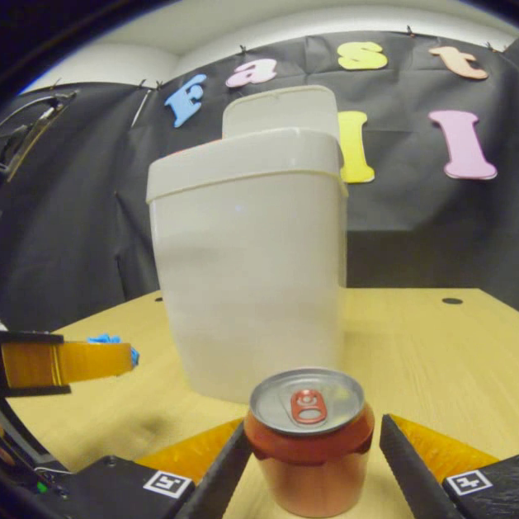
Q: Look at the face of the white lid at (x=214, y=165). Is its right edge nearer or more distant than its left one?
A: nearer
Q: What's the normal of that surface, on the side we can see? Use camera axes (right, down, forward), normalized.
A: [-0.33, 0.13, -0.93]
